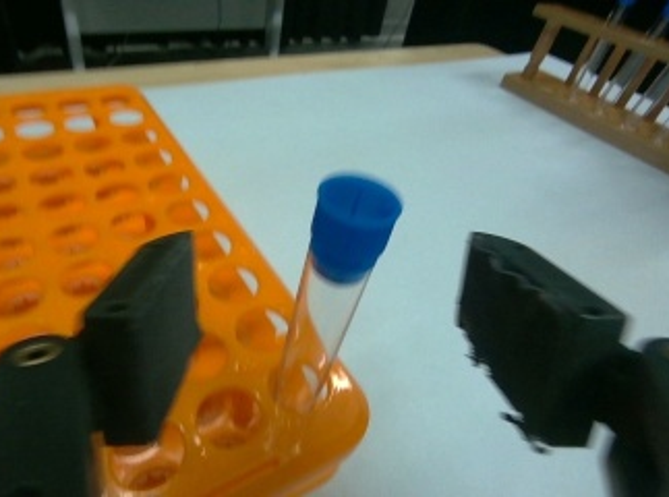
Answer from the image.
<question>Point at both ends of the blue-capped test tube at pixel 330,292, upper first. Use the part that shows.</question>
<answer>367,177 and 291,410</answer>
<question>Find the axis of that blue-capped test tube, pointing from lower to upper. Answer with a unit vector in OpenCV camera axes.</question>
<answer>(0.21, -0.71, -0.67)</answer>
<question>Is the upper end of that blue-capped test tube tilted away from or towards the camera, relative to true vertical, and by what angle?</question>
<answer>Towards by 2°</answer>
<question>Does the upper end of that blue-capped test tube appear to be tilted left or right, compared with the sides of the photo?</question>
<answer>Right</answer>
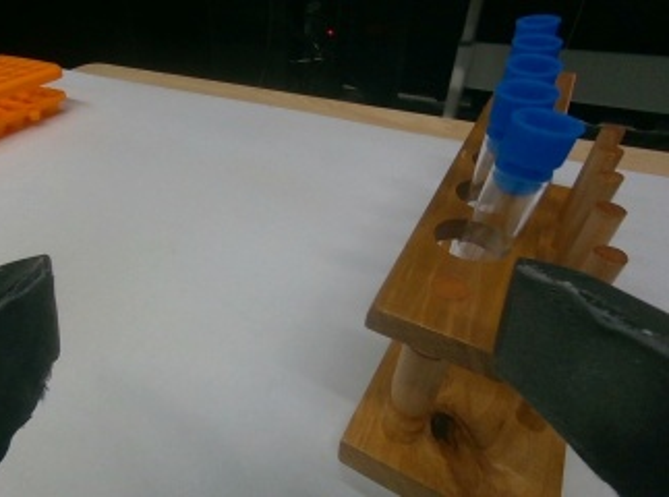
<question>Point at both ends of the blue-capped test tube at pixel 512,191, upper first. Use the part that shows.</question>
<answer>550,110 and 477,263</answer>
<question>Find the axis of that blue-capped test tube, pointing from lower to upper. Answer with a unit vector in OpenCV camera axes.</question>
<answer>(0.07, -0.67, -0.74)</answer>
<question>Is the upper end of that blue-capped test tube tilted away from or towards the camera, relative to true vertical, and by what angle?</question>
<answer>Towards by 10°</answer>
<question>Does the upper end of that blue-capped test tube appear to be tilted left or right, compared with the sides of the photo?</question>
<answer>Right</answer>
